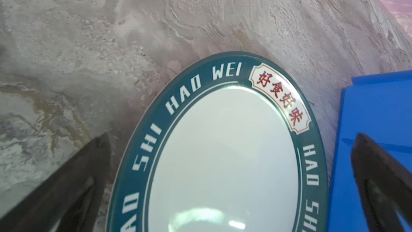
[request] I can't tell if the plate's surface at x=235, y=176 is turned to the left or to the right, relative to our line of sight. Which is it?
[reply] to the right
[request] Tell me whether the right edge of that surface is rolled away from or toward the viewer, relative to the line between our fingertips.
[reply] away from the viewer
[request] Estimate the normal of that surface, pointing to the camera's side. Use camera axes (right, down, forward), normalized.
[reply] x=0.46, y=0.07, z=-0.89
